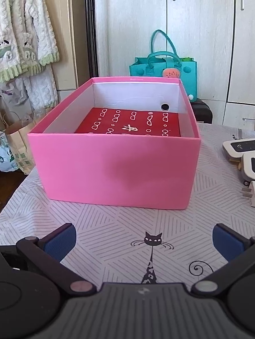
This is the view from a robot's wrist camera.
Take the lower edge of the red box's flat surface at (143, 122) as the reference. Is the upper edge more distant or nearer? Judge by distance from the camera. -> More distant
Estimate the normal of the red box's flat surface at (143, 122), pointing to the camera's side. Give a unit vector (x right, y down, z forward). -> x=-0.01, y=-0.70, z=-0.72
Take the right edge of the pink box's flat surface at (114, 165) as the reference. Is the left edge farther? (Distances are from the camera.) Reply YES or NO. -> YES
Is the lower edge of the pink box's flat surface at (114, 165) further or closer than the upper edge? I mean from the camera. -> Further
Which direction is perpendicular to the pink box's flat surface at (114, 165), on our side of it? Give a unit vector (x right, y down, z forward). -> x=-0.14, y=0.61, z=-0.78
